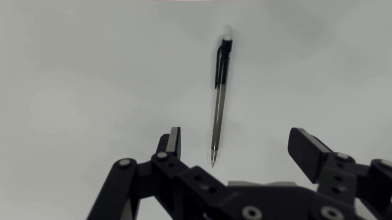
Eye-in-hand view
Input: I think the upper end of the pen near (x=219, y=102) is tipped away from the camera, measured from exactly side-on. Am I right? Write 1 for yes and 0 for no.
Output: 0
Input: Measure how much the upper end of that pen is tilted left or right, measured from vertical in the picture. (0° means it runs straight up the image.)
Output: Right by 5 degrees
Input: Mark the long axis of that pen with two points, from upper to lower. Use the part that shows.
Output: (x=225, y=34) and (x=213, y=167)
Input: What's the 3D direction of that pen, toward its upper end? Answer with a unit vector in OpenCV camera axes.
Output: x=0.02, y=-0.86, z=-0.51
